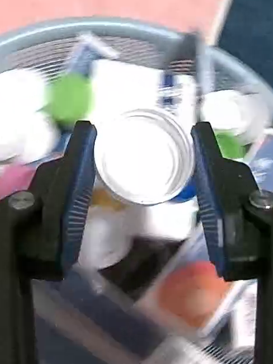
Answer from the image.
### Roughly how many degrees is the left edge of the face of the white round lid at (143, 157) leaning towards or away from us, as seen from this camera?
Towards by 6 deg

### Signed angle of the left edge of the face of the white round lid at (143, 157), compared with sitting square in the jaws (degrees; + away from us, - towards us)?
-6

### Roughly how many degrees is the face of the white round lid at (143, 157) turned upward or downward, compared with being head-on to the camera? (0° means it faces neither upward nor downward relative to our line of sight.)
Up by 10 deg

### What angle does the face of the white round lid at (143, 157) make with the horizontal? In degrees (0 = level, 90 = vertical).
10 deg

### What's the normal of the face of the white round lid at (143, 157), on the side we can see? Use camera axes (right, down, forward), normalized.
(0.09, -0.11, -0.99)

